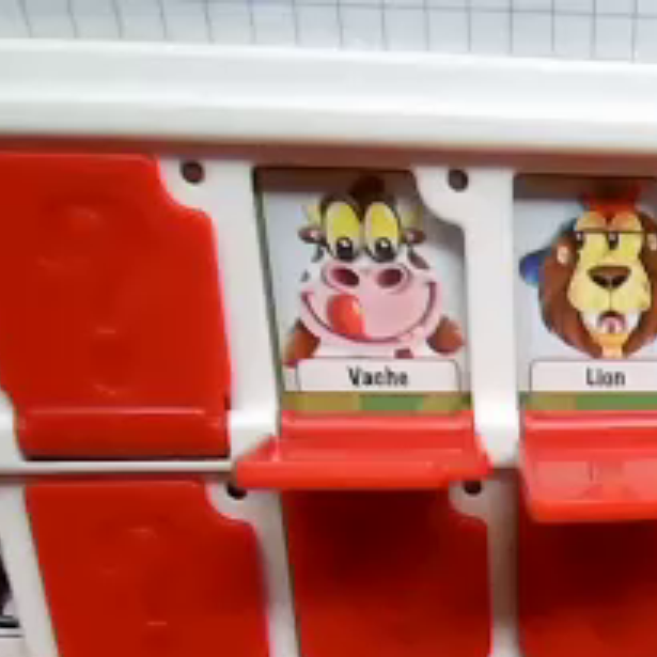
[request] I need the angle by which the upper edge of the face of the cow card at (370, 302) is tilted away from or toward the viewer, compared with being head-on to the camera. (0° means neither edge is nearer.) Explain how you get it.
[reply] Normal (right, down, forward): (-0.09, 0.13, -0.99)
Result: Toward the viewer by 6°.
